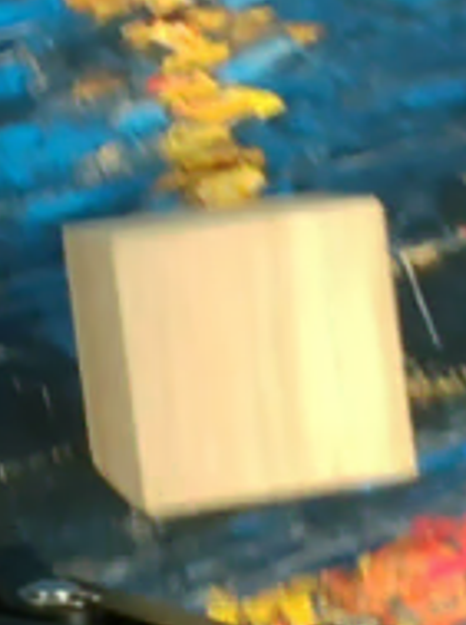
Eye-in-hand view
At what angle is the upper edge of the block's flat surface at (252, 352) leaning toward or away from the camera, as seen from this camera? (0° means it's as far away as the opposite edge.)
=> 7 degrees toward.
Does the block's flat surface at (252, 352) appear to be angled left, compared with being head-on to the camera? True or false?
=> False.
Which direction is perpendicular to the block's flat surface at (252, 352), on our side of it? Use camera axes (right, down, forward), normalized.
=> x=0.27, y=0.08, z=-0.96
